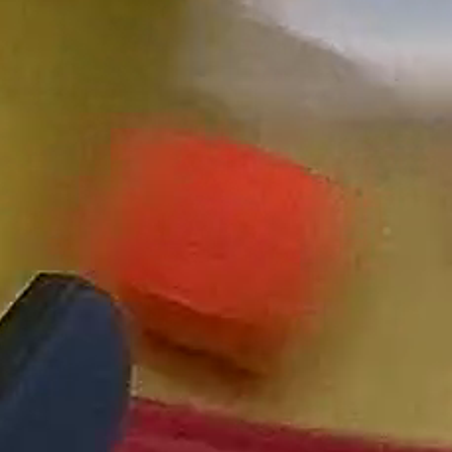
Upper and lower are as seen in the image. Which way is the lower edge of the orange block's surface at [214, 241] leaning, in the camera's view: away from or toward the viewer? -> toward
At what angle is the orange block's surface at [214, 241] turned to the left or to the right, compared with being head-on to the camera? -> 8 deg left
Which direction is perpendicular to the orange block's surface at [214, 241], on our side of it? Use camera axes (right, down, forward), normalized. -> [-0.11, -0.55, -0.83]
